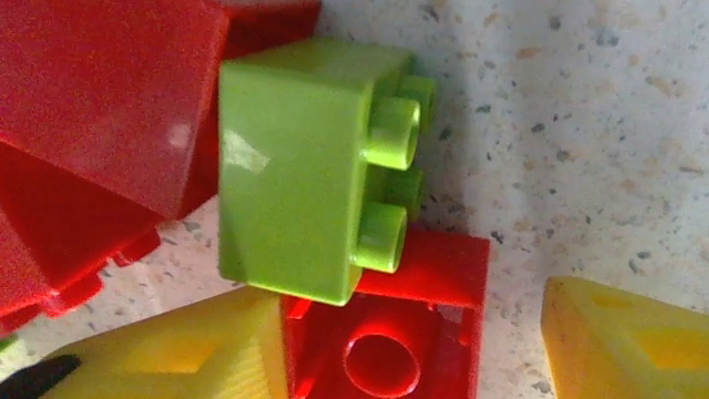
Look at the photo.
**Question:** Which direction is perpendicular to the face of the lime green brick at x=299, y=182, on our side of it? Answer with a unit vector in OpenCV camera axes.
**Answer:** [-0.29, 0.38, -0.88]

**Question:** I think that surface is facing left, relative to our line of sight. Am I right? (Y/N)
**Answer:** Y

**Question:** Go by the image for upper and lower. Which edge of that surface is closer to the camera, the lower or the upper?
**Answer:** Upper

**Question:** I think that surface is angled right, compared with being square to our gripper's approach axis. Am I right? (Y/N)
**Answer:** N

